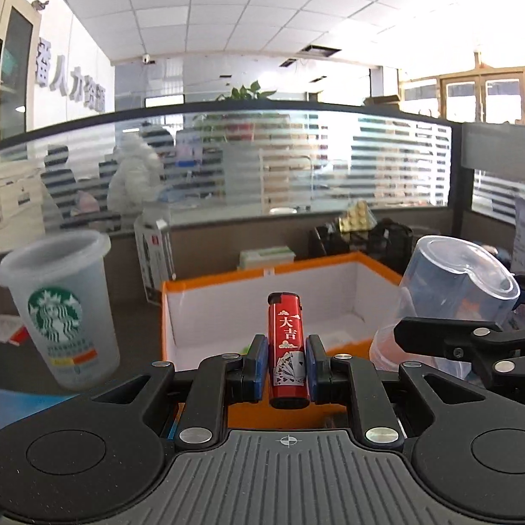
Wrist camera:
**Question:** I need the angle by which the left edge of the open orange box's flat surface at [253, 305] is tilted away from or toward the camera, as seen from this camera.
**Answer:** toward the camera by 17 degrees

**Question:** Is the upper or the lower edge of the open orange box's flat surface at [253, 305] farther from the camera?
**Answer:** the lower edge

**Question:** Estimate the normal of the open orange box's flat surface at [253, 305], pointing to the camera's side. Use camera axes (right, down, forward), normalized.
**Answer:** (0.28, 0.35, -0.89)

